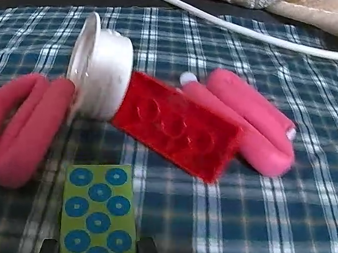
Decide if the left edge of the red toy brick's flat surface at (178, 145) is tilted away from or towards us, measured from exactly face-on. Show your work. Normal (right, down, forward): [-0.39, 0.03, -0.92]
Result: away
